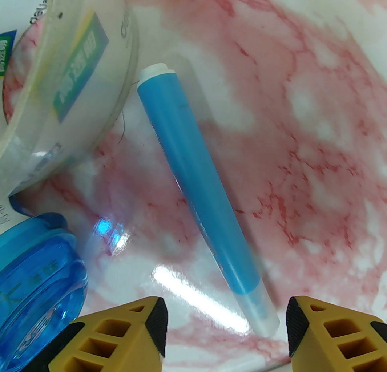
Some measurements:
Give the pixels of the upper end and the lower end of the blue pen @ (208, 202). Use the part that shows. (152, 65) and (270, 337)
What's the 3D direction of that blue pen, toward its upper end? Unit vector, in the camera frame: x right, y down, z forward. x=-0.39, y=-0.90, z=-0.20
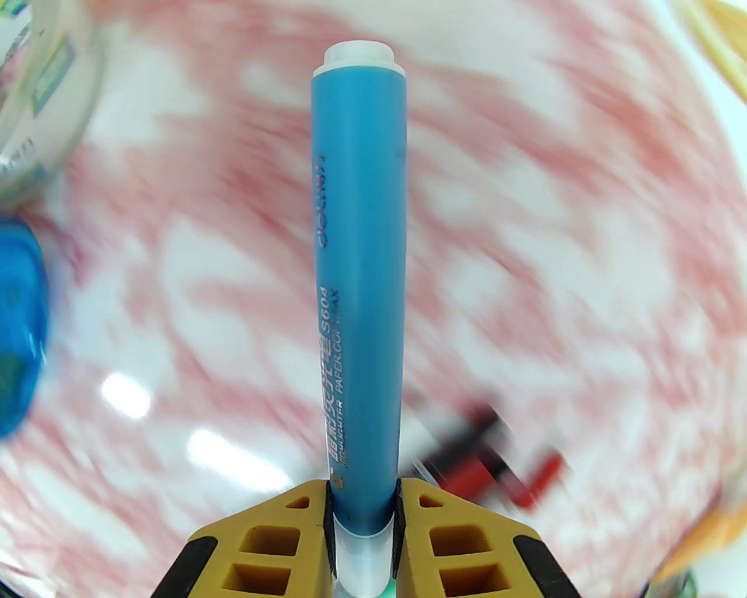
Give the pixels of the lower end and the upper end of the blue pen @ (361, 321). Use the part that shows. (362, 597) and (361, 41)
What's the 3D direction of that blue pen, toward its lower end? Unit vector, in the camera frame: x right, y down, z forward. x=-0.01, y=0.96, z=0.28
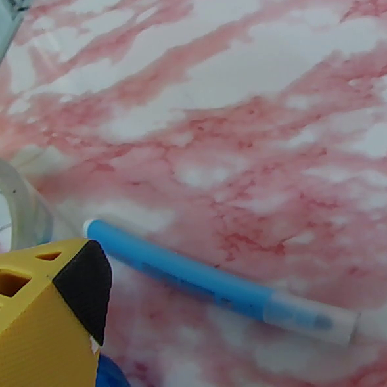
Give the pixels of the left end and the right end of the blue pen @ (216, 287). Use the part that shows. (85, 224) and (354, 331)
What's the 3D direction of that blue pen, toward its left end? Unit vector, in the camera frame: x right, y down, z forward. x=-0.83, y=-0.29, z=0.47
